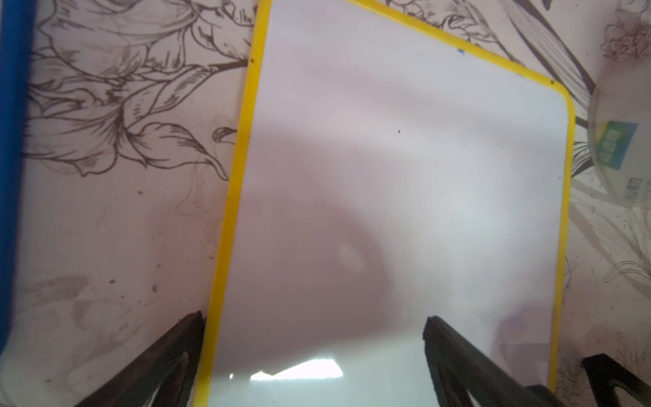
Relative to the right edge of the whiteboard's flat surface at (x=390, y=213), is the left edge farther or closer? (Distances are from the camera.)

Closer.

